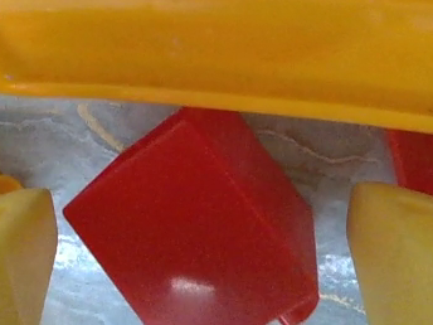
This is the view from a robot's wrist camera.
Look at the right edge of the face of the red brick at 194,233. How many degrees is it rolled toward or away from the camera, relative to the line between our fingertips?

11 deg toward the camera

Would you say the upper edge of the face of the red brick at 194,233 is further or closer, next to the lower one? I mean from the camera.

Closer

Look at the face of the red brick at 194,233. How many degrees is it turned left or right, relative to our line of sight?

13 deg left

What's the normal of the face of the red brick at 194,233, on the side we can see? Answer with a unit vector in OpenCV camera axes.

[-0.16, 0.35, -0.92]

